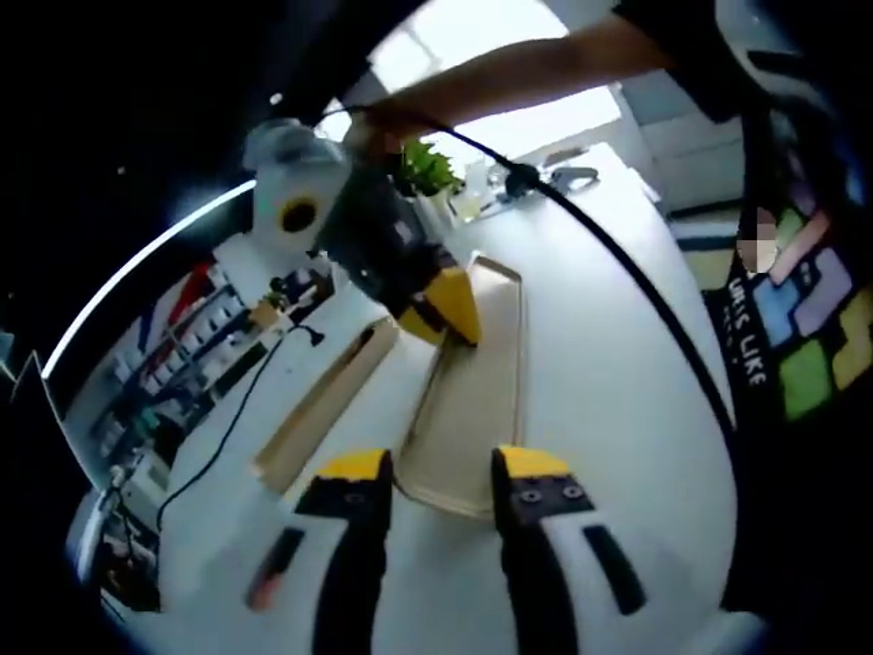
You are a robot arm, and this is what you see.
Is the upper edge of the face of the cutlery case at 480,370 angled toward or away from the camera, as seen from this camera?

Away

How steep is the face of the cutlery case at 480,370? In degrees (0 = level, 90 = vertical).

38 degrees

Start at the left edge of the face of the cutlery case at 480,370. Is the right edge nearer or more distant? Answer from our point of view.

More distant

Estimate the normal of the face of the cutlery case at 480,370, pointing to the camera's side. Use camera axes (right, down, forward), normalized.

(0.09, -0.76, -0.65)

